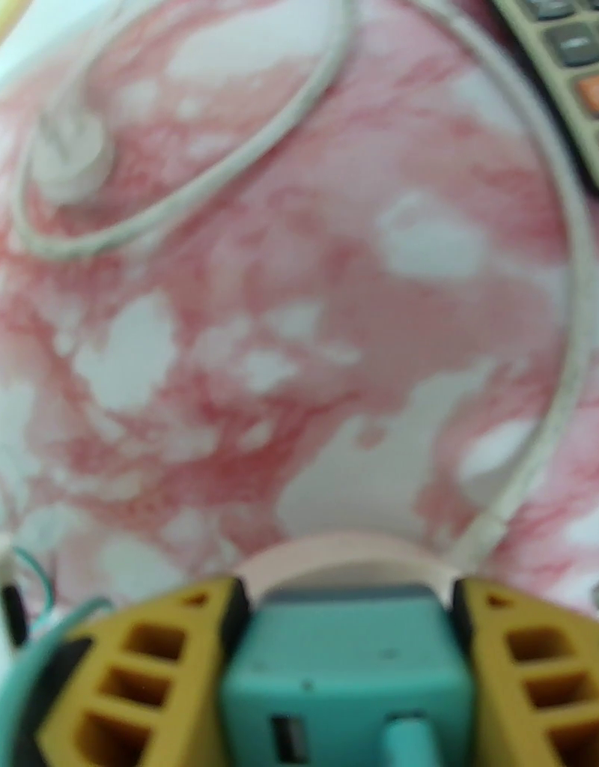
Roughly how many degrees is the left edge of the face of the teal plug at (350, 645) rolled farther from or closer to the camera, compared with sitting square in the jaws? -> 2° farther
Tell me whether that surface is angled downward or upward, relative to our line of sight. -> Up
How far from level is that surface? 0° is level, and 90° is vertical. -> 88°
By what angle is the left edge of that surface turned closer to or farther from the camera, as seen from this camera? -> 6° farther
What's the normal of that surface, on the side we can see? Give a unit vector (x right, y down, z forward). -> x=-0.05, y=-1.00, z=0.00
